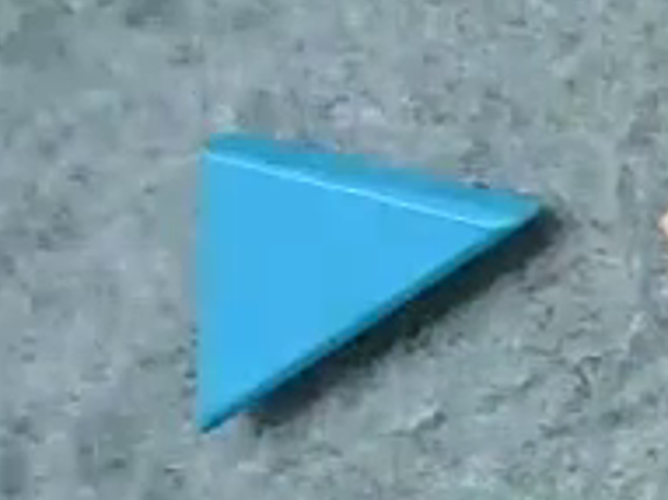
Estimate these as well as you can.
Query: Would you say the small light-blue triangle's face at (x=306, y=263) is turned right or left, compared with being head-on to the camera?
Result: left
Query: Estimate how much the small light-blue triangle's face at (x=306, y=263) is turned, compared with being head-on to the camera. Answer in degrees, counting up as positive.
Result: -17
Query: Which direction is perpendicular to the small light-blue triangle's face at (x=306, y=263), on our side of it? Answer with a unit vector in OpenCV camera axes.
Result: x=-0.39, y=0.26, z=-0.89
